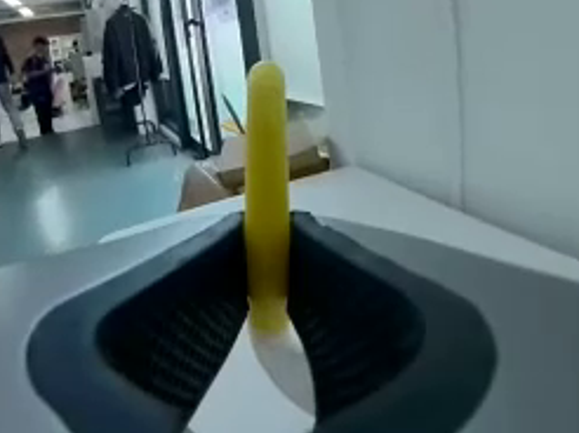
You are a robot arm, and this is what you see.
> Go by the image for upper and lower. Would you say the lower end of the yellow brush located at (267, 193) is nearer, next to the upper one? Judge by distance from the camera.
no
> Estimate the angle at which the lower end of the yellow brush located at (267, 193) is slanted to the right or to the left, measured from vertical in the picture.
to the right by 1 degree
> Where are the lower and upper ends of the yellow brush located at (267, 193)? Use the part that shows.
(269, 335) and (265, 62)
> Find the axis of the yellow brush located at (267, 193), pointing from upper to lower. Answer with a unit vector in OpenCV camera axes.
(0.01, 0.95, 0.30)
